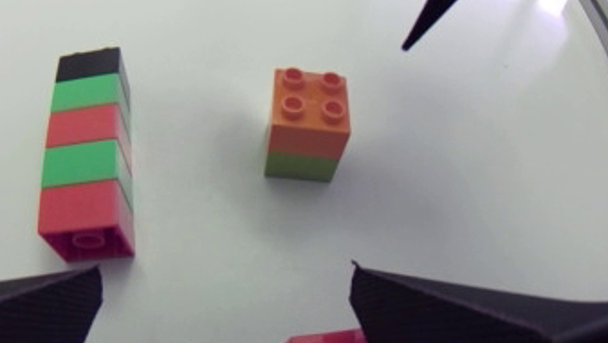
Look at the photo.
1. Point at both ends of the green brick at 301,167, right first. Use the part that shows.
337,170 and 266,163
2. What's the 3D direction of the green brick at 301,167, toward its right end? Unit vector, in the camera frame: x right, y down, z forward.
(0.99, 0.10, 0.13)
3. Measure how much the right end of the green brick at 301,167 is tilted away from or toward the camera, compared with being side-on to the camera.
7 deg away
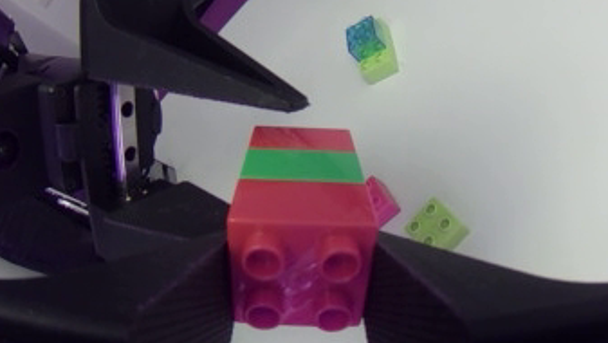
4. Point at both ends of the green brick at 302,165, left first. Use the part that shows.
241,162 and 364,167
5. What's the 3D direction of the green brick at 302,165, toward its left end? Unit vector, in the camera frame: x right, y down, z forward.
(-1.00, -0.05, -0.06)
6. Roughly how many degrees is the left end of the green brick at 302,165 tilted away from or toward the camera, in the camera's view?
3 deg toward
